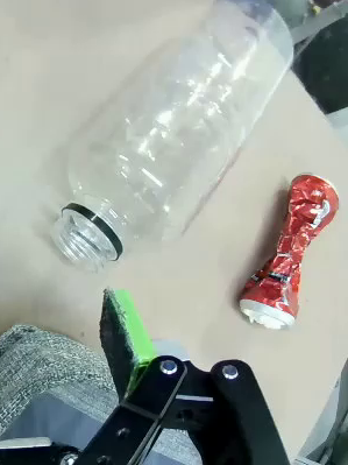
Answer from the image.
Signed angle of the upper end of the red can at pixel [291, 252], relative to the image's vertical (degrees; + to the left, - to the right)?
-22
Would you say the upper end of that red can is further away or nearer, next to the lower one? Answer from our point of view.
further away
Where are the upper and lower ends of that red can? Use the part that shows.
[318, 177] and [257, 325]
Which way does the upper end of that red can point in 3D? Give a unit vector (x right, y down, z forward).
x=0.47, y=-0.81, z=0.35
